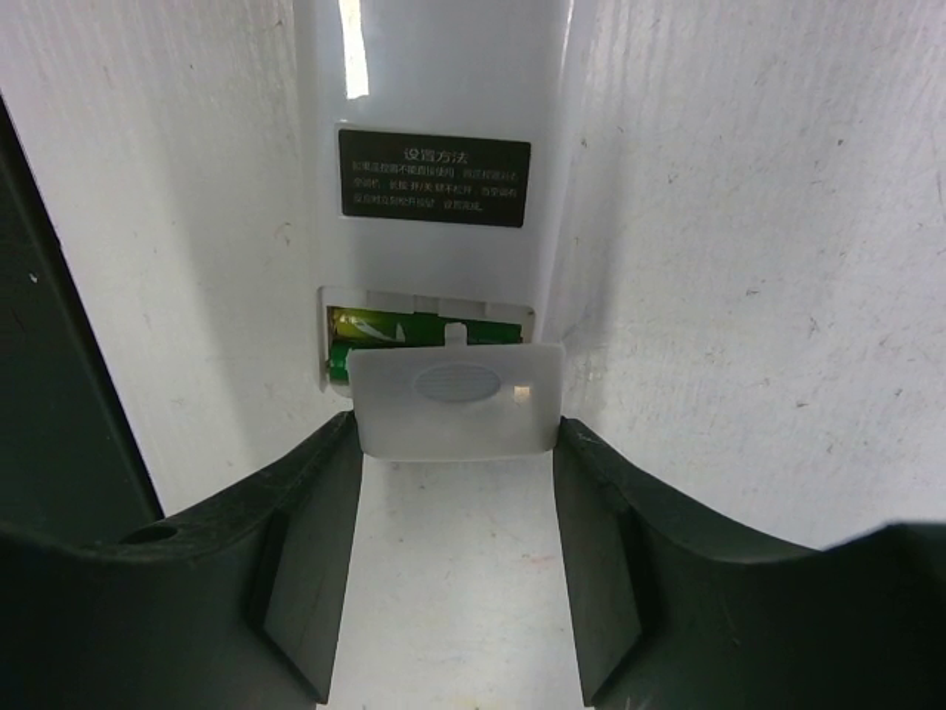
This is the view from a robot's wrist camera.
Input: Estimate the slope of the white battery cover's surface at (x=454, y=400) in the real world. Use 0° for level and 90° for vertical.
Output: 7°
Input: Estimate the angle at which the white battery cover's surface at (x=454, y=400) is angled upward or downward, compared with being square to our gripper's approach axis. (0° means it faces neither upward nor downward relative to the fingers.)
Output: up by 24°
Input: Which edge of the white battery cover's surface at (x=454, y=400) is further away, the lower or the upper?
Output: lower
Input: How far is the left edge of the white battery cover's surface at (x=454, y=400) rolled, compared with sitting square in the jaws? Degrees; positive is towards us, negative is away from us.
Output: 1
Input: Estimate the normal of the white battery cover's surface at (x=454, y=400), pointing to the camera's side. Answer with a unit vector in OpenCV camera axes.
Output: [0.03, 0.44, -0.90]
